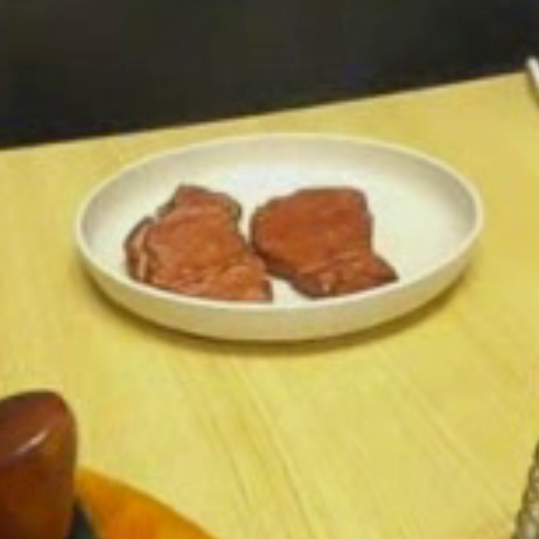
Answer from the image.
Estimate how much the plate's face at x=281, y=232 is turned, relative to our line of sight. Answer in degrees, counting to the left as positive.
2
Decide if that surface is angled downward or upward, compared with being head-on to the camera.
Upward.
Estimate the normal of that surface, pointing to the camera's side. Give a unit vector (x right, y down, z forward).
[-0.02, -0.87, -0.50]
